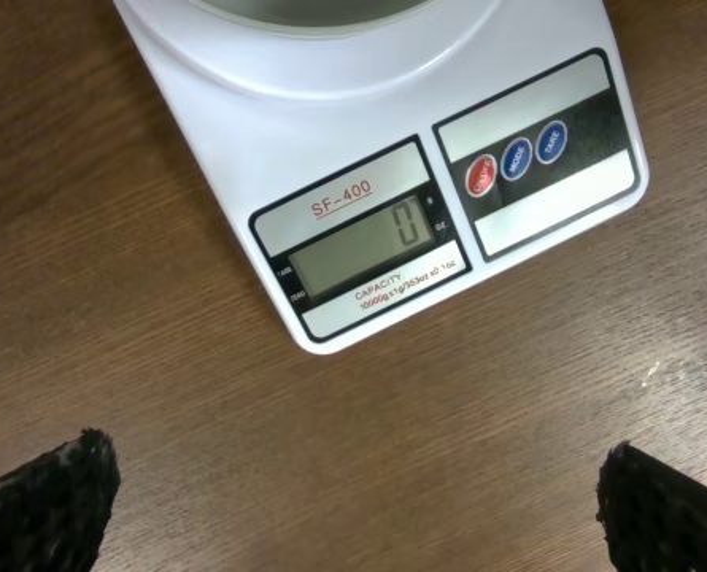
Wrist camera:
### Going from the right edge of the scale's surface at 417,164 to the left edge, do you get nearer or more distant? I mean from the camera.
nearer

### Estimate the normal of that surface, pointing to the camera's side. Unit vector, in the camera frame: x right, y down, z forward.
x=0.11, y=0.27, z=-0.96

